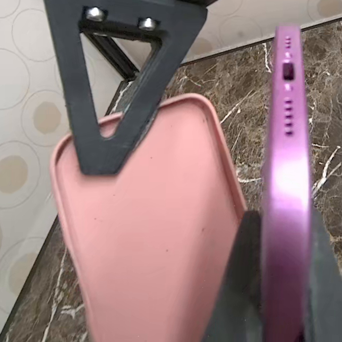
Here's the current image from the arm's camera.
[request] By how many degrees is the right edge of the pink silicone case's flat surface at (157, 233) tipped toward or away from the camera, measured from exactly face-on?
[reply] Away by 13 degrees
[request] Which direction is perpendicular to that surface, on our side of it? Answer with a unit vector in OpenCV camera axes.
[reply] (0.25, -0.22, -0.94)
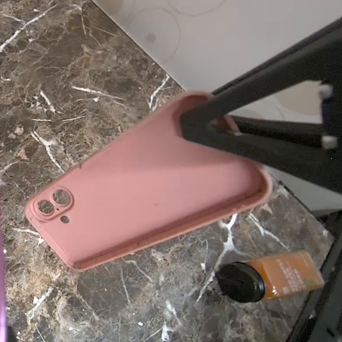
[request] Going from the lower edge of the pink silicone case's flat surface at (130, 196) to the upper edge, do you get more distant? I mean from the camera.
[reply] No
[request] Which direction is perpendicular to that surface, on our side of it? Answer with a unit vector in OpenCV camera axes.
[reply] (0.02, 0.45, -0.89)
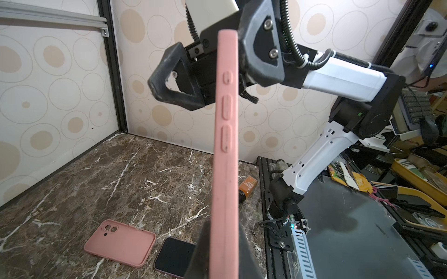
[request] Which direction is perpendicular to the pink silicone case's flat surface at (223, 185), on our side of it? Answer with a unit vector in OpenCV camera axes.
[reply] (-0.02, -0.27, -0.96)
